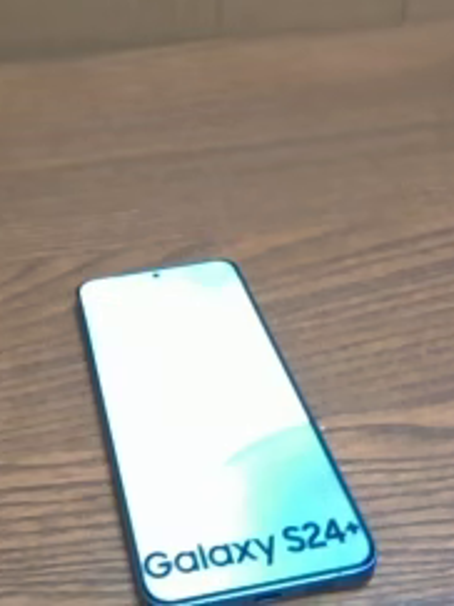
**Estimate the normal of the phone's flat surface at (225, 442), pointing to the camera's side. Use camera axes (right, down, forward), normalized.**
(0.00, -0.76, -0.65)

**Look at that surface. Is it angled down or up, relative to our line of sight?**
Up.

